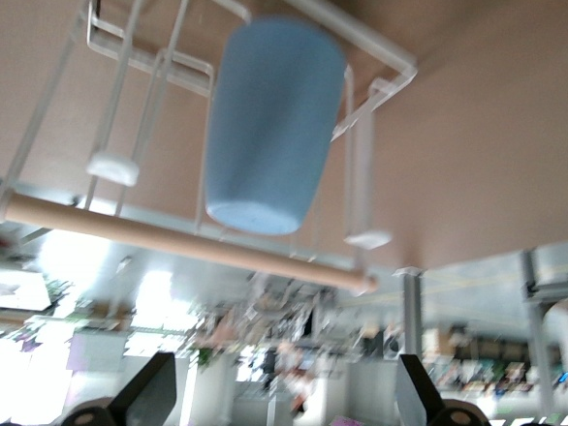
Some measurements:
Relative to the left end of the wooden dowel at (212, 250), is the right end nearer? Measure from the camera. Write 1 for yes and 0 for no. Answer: 0
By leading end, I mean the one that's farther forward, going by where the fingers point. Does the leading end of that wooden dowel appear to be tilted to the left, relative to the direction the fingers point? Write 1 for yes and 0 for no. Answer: 0
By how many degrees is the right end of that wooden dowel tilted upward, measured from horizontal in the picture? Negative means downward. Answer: -12
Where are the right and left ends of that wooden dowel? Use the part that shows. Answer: (378, 287) and (7, 205)
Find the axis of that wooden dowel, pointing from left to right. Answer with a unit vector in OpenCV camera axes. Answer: [0.86, 0.26, 0.44]
